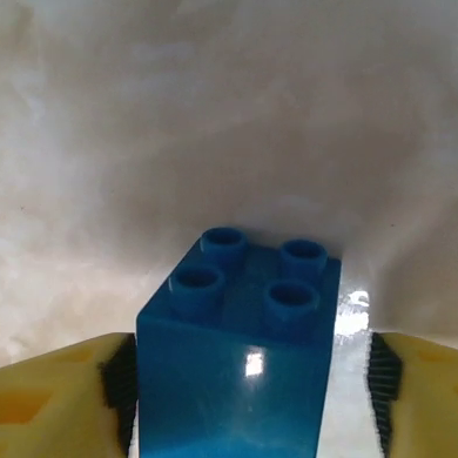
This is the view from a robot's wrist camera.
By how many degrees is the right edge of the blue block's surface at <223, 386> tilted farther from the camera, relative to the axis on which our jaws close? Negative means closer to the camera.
-12
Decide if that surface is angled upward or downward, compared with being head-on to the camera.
Down.
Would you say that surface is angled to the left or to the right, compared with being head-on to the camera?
Left.
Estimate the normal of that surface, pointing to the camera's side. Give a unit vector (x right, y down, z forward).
(-0.25, 0.39, -0.89)
